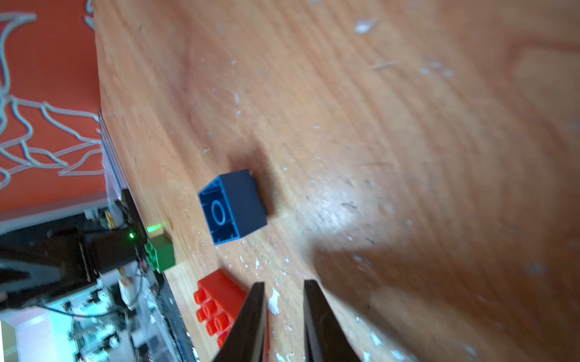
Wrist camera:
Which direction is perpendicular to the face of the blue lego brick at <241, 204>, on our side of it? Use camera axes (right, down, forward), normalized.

x=0.73, y=-0.30, z=-0.61

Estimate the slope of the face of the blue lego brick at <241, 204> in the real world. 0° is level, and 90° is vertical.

85 degrees

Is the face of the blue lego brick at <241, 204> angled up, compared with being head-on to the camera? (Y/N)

Y

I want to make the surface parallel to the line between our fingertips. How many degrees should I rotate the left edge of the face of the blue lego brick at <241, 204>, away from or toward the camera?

Turn it 46 degrees away from the camera

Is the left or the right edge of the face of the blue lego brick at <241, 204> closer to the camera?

Left

